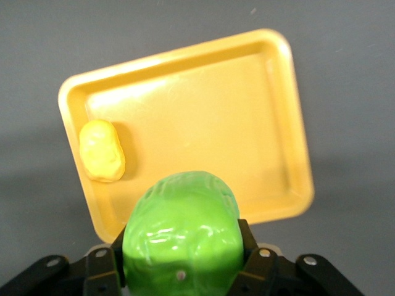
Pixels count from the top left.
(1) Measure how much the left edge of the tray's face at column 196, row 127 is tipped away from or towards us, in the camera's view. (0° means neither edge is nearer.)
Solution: away from us by 3 deg
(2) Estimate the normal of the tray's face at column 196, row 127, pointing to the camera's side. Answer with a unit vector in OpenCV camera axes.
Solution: [-0.05, 0.13, -0.99]
